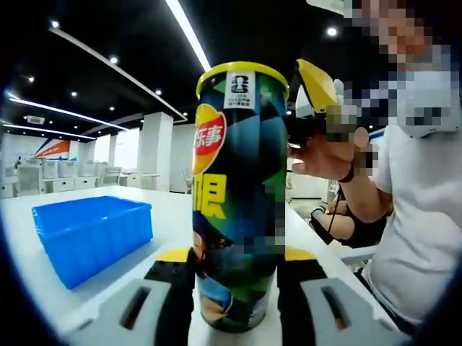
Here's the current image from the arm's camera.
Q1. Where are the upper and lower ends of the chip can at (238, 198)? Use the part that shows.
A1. (244, 61) and (230, 332)

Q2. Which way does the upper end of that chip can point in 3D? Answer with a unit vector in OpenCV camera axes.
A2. [0.05, -1.00, 0.00]

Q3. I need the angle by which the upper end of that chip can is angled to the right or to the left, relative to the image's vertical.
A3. Right by 3°.

